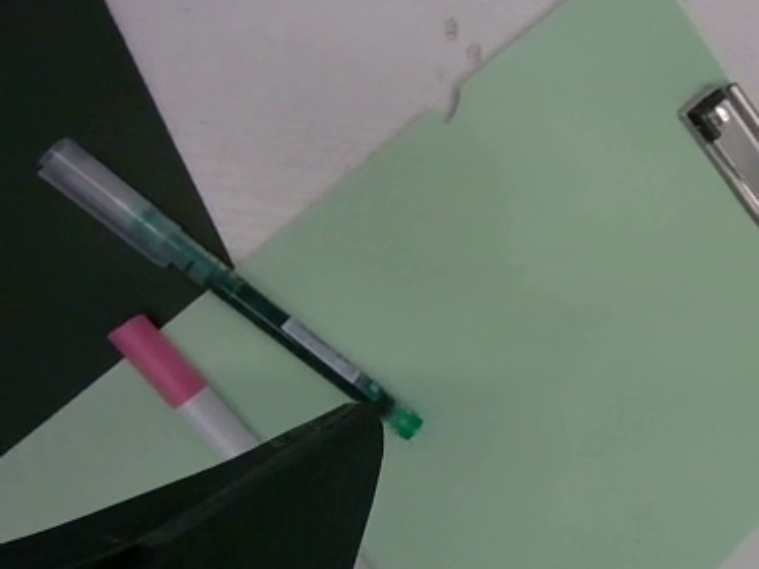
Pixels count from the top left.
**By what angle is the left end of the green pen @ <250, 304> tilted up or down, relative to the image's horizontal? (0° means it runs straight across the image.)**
up by 36°

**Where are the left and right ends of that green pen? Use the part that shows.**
<44, 153> and <419, 427>

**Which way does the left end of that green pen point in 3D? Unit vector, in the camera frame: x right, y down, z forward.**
(-0.77, -0.63, -0.07)

